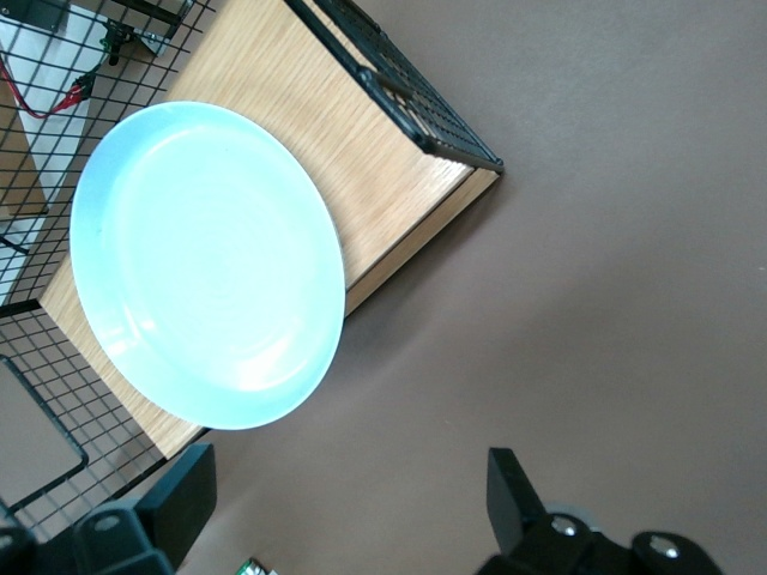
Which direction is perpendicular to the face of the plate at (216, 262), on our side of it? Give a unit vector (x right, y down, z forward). x=-0.31, y=0.23, z=-0.92
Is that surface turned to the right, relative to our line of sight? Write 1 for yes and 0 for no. 0
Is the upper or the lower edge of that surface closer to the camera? the upper edge
